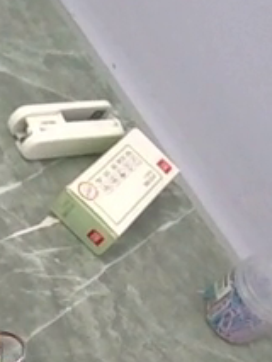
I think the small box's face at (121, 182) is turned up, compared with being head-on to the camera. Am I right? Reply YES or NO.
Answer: YES
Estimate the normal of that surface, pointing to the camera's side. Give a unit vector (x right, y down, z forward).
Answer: [0.51, -0.56, -0.65]
